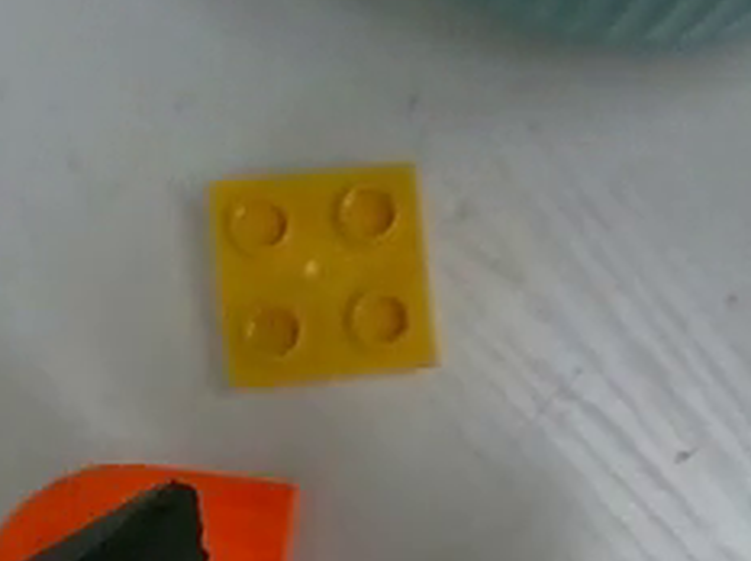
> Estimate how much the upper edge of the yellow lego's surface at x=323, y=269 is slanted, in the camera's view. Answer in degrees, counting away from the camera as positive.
6
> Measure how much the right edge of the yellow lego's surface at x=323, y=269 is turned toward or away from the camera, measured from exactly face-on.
0°
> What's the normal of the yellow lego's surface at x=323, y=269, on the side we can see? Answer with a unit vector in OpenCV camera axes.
(0.05, -0.10, -0.99)
